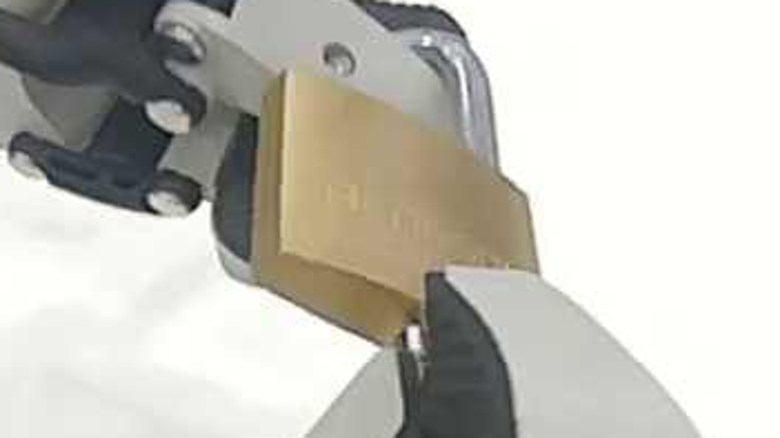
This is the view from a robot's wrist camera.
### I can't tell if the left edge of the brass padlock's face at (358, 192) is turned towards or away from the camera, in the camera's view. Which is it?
Towards the camera.

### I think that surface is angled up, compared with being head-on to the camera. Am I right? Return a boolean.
True

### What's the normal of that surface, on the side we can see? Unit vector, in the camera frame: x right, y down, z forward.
(0.55, -0.35, -0.76)

